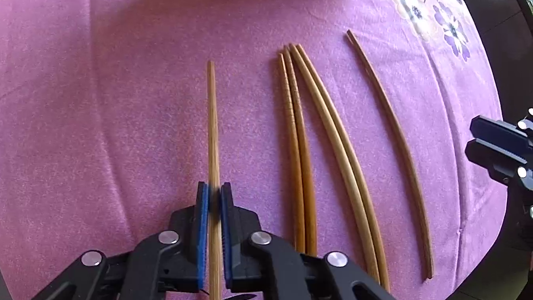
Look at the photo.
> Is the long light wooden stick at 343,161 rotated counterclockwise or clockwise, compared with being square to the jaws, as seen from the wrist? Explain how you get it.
Ends: upper 291,44; lower 375,284
Axis, lower to upper (right, down, forward): (-0.39, -0.92, -0.04)
Fingers: (-0.22, -0.34, 0.92)
Result: counterclockwise
